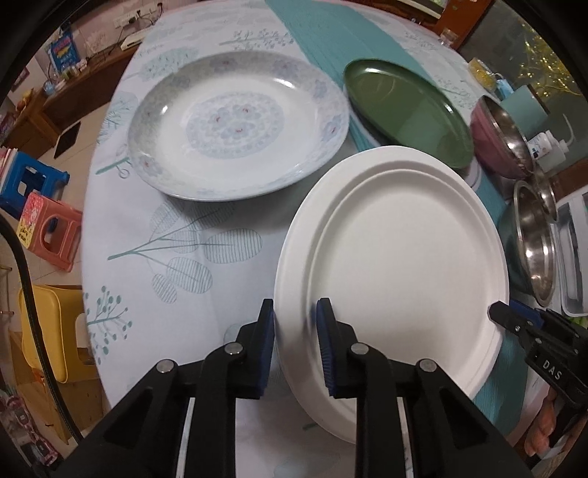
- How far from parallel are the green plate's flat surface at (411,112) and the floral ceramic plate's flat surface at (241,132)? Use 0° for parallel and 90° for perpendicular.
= 2 degrees
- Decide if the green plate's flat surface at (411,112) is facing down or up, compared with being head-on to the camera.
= Up
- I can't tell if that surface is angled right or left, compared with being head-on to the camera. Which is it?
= Right
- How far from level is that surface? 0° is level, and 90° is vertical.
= 2 degrees
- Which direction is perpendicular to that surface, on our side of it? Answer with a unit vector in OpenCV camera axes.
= (0.10, -0.26, -0.96)
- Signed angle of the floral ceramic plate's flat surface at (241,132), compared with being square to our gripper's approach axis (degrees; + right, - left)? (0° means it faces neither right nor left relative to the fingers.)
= 7
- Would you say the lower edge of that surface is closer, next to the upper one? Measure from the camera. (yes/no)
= Yes
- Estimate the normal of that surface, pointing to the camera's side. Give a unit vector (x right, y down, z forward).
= (0.13, -0.26, -0.96)
